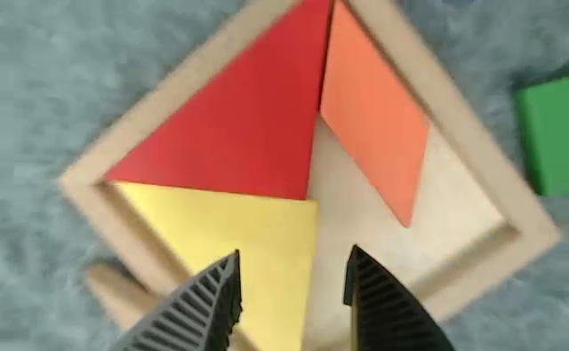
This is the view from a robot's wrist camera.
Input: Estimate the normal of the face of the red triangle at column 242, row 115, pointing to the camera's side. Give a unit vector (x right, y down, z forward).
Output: [-0.02, 0.20, -0.98]
